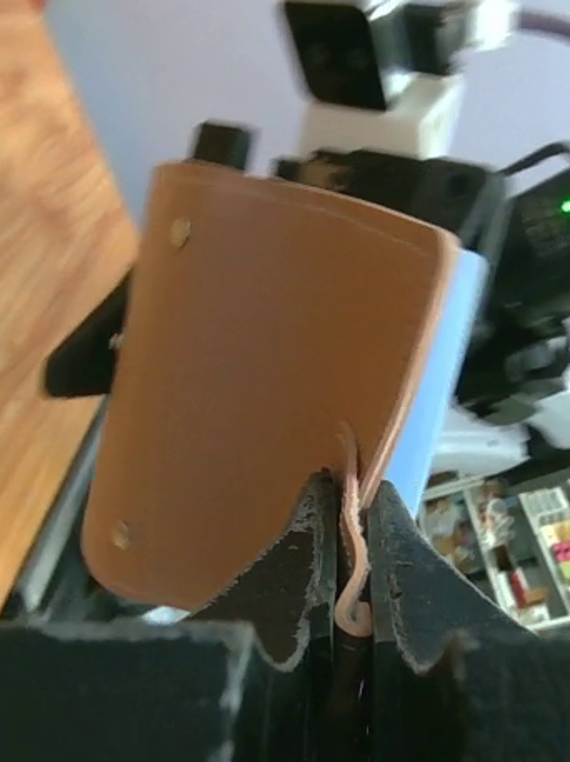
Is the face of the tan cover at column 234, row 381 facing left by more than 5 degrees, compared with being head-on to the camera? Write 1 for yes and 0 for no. 1
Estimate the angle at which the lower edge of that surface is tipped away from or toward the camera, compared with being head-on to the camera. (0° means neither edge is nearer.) 1 degree away from the camera
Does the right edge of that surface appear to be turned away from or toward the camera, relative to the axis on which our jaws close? toward the camera
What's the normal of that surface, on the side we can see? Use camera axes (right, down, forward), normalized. [-0.43, 0.02, -0.90]
